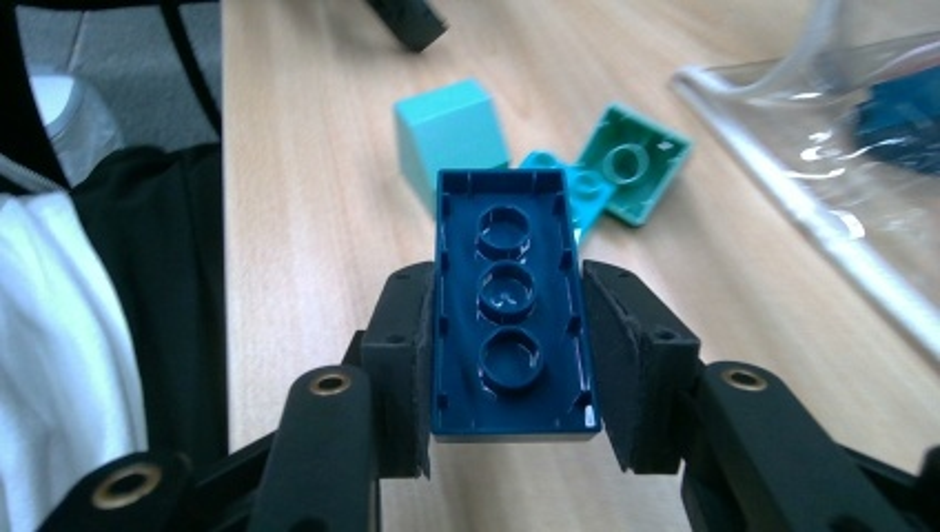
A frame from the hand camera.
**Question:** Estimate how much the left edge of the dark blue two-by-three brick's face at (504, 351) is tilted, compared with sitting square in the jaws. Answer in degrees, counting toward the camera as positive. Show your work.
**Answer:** Normal (right, down, forward): x=-0.02, y=-0.49, z=-0.87
Line between the fingertips: x=1.00, y=0.01, z=0.01
Result: -2

